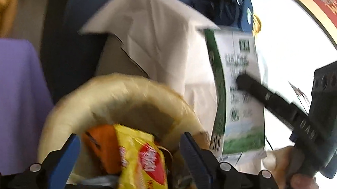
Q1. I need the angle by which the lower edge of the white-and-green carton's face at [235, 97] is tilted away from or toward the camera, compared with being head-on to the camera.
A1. 5° toward.

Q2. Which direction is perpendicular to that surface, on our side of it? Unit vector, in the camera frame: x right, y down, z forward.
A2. x=0.00, y=-0.09, z=-1.00

